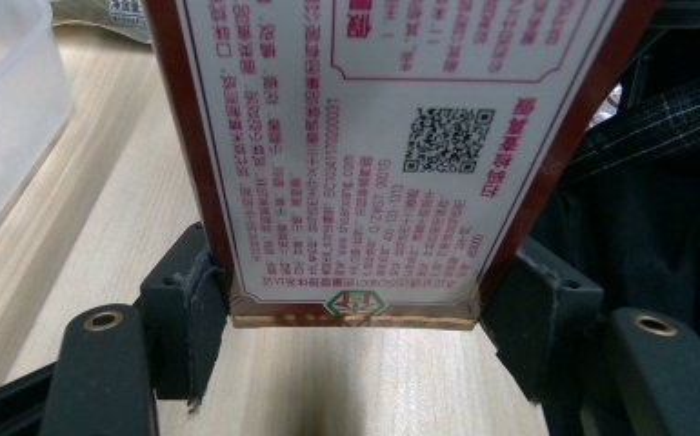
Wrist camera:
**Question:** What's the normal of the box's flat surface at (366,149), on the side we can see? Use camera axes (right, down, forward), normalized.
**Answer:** x=0.05, y=0.67, z=-0.74

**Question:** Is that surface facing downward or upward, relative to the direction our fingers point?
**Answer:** Downward

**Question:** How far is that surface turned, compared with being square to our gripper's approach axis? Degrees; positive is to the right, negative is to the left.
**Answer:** -1

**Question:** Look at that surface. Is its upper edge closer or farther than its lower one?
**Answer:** Closer

